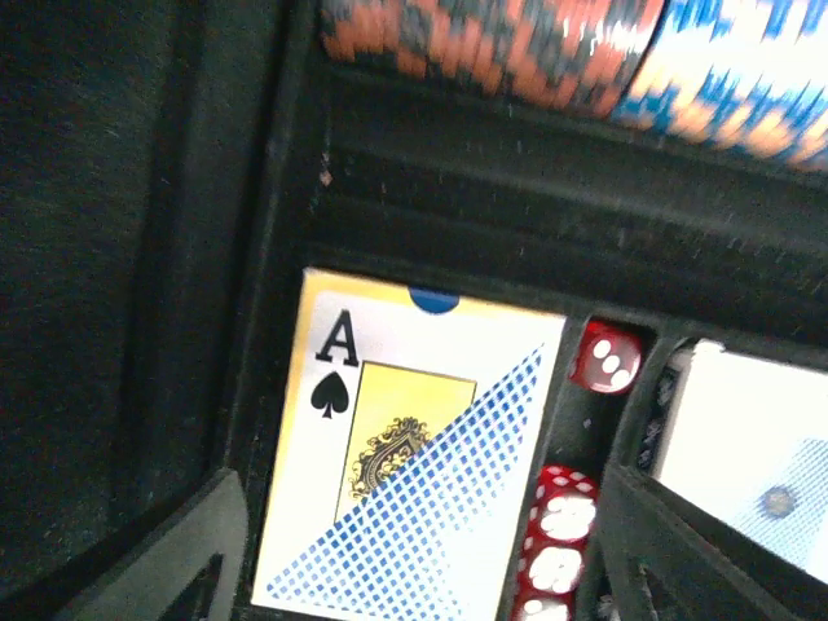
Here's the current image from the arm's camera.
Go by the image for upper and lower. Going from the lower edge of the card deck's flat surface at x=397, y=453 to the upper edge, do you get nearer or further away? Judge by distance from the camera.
Nearer
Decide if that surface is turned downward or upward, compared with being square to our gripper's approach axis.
Up
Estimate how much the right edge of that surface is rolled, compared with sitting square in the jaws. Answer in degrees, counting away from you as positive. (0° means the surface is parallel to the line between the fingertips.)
1
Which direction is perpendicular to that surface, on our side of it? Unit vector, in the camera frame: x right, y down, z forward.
[0.01, 0.12, -0.99]
